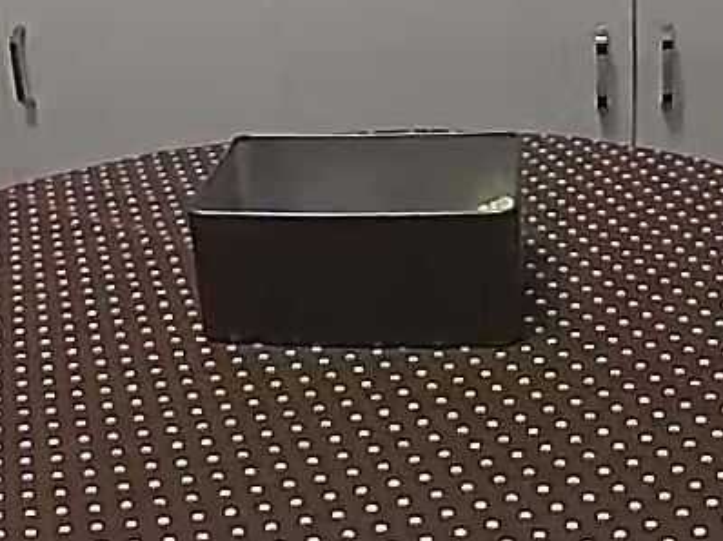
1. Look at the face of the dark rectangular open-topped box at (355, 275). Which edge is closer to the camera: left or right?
the right edge
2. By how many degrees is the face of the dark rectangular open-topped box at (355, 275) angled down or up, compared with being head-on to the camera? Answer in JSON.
{"direction": "down", "degrees": 29}
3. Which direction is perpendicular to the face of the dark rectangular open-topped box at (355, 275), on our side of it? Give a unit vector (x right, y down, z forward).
(-0.14, 0.48, -0.87)
